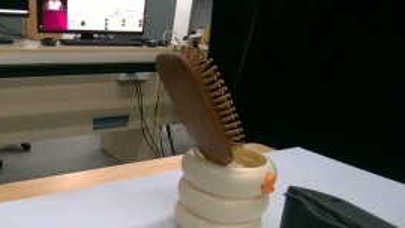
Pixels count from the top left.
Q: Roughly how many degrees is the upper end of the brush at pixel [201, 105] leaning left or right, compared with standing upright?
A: left by 33°
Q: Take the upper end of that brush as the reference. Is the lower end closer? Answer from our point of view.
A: nope
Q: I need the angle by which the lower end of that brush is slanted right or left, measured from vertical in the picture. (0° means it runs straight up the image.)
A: right by 27°
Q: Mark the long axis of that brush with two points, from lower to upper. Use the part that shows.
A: [230, 162] and [172, 46]
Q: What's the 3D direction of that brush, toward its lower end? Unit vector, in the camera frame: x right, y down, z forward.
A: (0.42, 0.83, 0.36)
